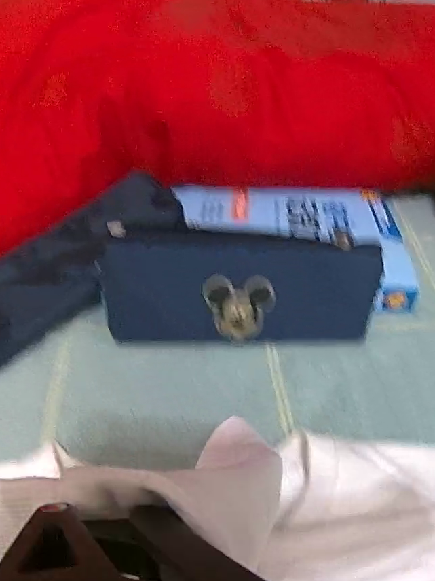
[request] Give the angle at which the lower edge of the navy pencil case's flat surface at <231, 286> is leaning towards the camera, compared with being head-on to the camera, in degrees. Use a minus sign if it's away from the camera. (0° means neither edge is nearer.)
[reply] -22
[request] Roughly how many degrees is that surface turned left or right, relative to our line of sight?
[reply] 0 degrees
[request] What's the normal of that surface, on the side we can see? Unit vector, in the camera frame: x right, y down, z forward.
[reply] (-0.02, 0.38, -0.92)
